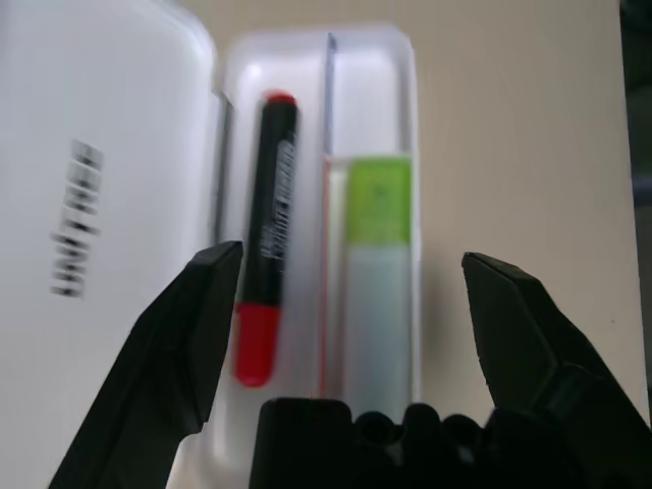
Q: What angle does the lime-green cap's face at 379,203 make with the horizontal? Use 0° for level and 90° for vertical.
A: 8 degrees
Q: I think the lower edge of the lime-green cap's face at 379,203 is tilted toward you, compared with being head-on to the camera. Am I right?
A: yes
